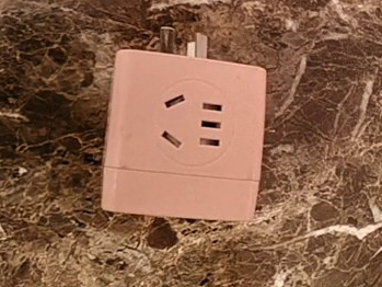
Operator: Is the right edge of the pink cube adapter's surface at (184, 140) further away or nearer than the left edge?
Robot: Further away.
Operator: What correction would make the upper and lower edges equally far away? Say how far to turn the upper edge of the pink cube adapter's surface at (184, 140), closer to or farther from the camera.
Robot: Turn it closer to the camera by 2 degrees.
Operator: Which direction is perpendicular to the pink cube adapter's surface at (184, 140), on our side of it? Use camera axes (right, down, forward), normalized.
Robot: x=0.24, y=-0.03, z=-0.97
